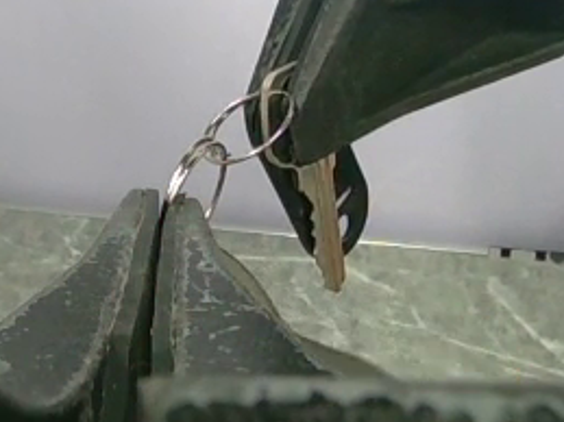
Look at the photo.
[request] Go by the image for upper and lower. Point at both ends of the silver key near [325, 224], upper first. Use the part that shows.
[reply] [314, 157] and [337, 292]
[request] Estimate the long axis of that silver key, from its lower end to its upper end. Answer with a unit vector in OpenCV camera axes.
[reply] (-0.15, -0.78, -0.61)
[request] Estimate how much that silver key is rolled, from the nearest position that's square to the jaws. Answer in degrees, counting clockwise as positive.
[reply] -12
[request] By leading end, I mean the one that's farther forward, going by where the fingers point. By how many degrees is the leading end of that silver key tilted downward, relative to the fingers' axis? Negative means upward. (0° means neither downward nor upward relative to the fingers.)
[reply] -72
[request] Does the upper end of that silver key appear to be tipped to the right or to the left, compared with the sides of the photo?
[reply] left
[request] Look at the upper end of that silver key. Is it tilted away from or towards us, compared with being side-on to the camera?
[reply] towards
